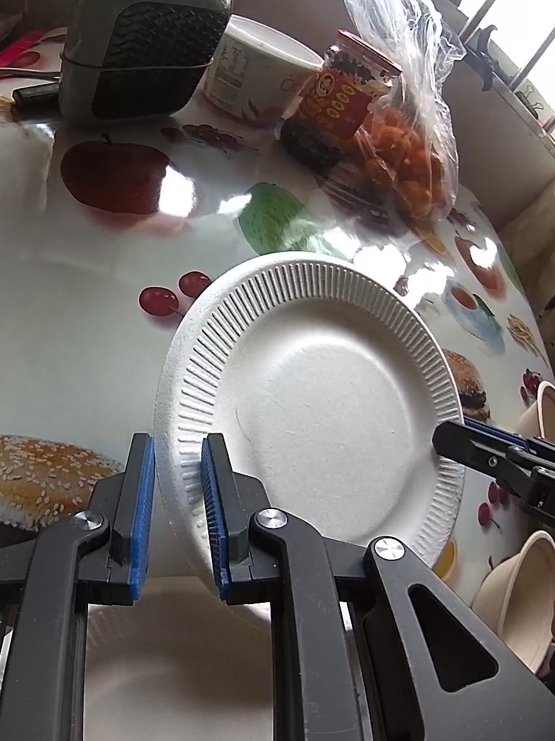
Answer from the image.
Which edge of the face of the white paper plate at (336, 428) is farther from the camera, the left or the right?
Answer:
The right edge
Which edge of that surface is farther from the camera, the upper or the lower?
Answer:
The upper edge
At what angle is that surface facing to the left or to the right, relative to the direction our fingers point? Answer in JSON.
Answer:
{"direction": "right", "degrees": 18}
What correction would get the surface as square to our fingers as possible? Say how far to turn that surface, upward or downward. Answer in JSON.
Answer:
{"turn": "down", "degrees": 36}
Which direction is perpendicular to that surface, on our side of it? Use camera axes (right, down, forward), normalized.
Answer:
x=0.50, y=-0.29, z=-0.82
